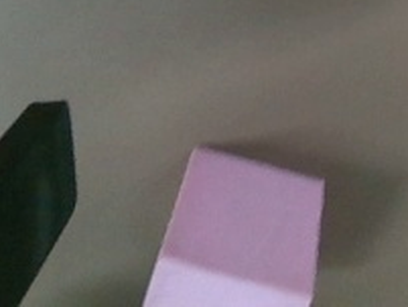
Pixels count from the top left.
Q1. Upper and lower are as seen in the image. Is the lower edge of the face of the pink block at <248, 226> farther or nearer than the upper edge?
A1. Nearer

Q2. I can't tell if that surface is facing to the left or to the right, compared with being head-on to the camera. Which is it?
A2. Right

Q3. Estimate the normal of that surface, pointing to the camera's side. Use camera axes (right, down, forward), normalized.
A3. x=0.15, y=-0.67, z=-0.73

